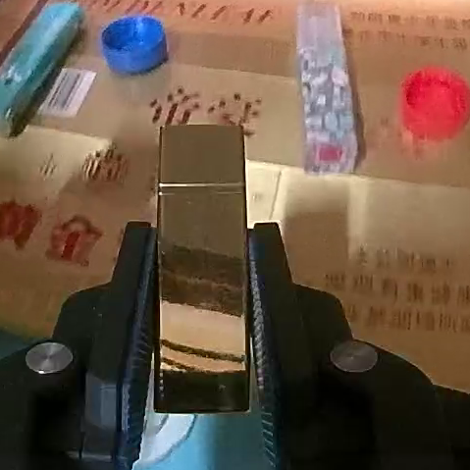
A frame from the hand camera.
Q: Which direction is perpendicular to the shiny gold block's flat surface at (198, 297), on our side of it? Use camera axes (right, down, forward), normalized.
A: (-0.01, -0.27, -0.96)
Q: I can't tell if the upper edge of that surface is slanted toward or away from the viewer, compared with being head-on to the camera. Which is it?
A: away from the viewer
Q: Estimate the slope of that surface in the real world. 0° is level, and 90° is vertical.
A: 13°
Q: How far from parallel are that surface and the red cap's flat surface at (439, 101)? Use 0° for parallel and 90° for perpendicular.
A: 9°
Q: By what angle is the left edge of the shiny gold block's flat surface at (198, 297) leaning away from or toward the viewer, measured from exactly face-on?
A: away from the viewer by 4°
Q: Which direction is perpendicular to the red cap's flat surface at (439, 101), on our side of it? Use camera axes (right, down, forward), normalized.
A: (-0.16, -0.32, -0.93)
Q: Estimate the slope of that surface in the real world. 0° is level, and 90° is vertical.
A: 12°
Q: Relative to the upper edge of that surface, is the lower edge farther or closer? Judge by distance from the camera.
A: closer
